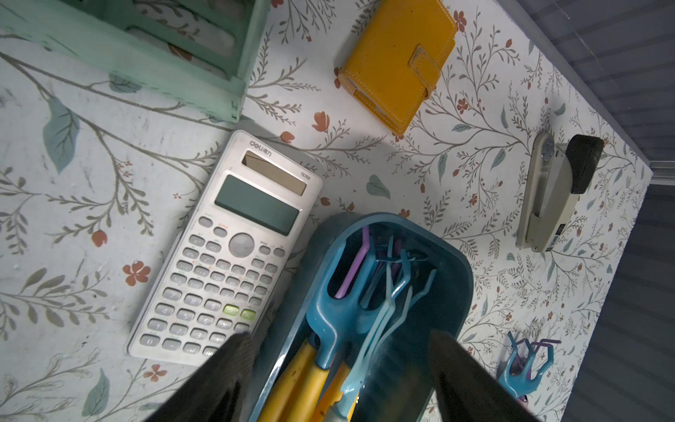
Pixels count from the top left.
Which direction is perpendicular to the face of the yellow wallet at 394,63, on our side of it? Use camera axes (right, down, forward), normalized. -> [0.34, 0.18, -0.92]
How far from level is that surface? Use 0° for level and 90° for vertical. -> 3 degrees
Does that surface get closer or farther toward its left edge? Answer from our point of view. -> closer
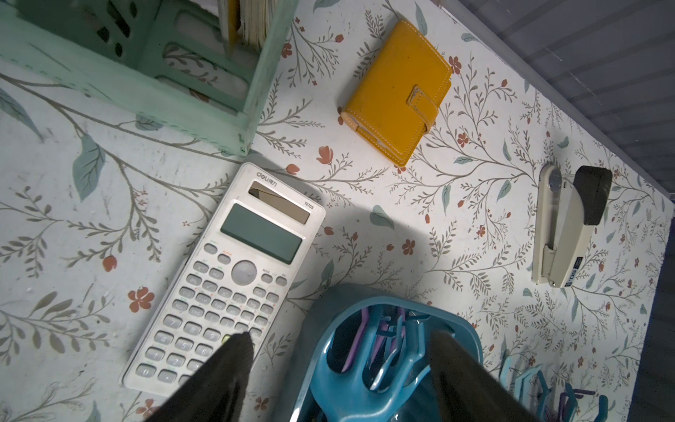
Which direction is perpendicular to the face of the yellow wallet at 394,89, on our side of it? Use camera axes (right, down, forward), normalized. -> [0.29, 0.04, -0.96]
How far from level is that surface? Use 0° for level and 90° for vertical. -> 4 degrees
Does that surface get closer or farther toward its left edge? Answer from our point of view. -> closer
